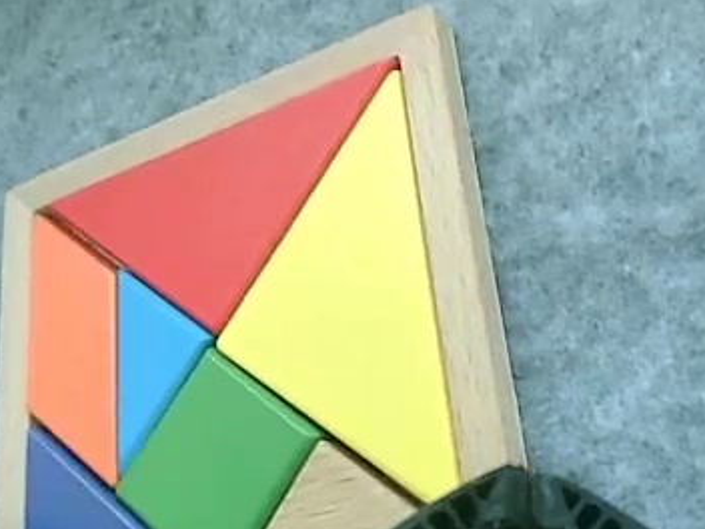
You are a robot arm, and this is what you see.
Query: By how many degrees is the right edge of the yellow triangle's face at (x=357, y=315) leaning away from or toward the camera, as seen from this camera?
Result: Toward by 35°.
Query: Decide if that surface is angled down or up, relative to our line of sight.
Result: Up.
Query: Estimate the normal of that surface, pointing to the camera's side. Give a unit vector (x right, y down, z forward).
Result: [-0.55, -0.33, -0.77]
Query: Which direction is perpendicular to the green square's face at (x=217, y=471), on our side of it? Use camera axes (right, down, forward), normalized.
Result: [-0.57, -0.32, -0.76]
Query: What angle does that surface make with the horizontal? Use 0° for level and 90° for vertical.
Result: 1°.
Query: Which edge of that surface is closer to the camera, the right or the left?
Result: Right.
